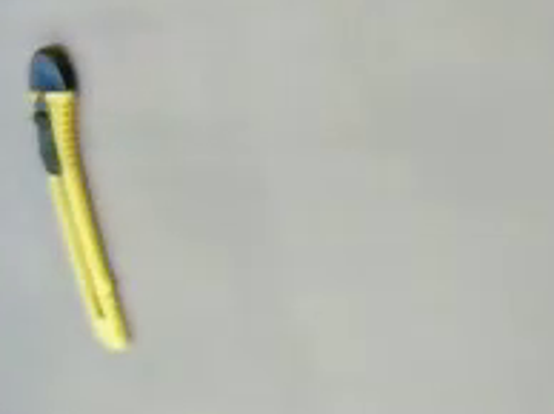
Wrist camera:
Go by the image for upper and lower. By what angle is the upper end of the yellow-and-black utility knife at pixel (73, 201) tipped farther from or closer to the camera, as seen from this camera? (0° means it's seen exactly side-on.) closer to the camera by 18°
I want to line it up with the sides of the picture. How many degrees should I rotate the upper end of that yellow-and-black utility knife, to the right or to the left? turn it to the right by 13°
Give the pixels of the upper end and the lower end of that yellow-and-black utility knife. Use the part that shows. (43, 48) and (115, 352)
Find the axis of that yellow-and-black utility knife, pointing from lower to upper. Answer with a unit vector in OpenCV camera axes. [-0.18, -0.92, -0.35]
